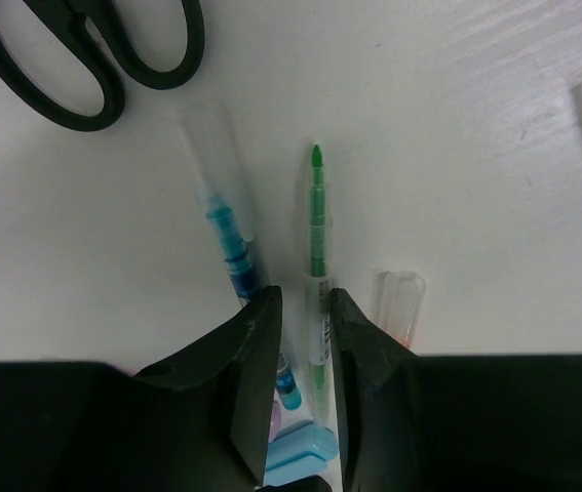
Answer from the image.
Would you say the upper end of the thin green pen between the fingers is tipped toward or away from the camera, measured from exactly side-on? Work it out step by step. Ends: upper x=317, y=146; lower x=319, y=424
Axis, lower to upper (right, down, forward): [-0.05, -0.81, -0.59]
Result: toward
